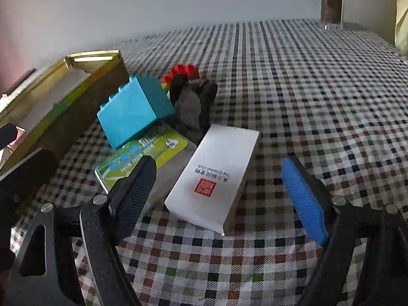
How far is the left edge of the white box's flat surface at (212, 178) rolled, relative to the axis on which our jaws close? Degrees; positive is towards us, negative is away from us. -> -7
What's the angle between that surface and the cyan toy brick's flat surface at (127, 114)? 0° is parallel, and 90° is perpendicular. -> 56°
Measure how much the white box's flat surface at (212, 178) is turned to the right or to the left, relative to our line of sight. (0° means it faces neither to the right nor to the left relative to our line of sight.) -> 9° left
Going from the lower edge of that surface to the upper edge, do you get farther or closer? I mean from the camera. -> farther
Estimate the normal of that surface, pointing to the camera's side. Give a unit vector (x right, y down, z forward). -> [-0.16, -0.59, -0.79]
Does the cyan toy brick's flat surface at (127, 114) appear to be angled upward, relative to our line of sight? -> no
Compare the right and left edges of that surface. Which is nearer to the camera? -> right
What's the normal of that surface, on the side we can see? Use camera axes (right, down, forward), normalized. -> [-0.37, 0.31, -0.88]
